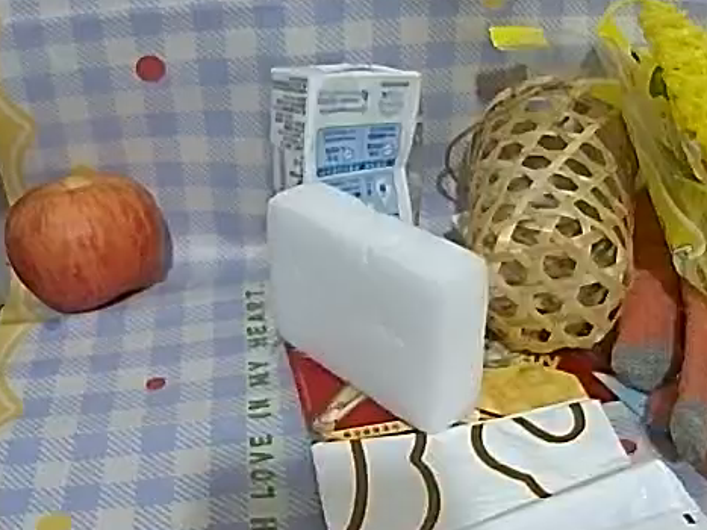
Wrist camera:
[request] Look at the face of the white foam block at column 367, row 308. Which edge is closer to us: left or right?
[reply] Right.
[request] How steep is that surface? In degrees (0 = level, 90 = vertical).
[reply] 82°.
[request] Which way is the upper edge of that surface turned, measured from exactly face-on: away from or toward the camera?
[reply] Toward.
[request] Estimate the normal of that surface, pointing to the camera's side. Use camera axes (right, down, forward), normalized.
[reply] (-0.73, 0.27, -0.63)
